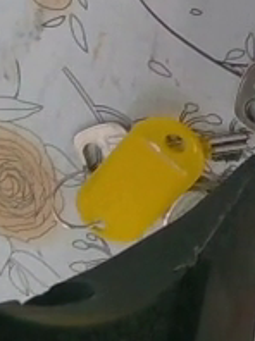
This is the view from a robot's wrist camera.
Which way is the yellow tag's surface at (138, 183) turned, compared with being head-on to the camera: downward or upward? Down
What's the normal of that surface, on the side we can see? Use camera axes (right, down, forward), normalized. (-0.45, 0.44, -0.78)
